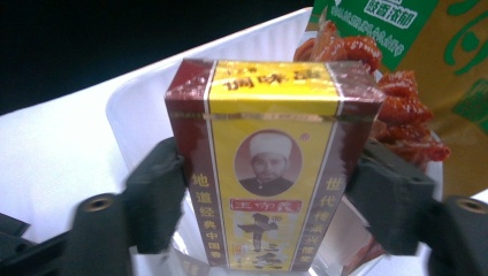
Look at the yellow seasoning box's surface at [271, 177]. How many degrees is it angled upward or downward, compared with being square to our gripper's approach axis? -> 23° down
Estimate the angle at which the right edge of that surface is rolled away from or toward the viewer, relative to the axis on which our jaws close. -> 3° toward
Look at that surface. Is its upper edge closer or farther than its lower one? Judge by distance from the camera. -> closer
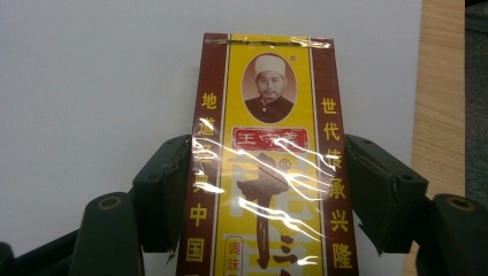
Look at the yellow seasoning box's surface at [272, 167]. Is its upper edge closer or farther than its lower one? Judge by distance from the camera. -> farther
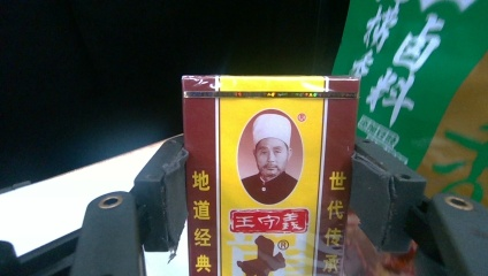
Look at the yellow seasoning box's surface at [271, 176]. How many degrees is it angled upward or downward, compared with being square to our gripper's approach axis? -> 7° up
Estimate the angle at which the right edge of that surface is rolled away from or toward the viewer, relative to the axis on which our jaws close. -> 1° toward
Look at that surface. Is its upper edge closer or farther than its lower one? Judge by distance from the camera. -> closer
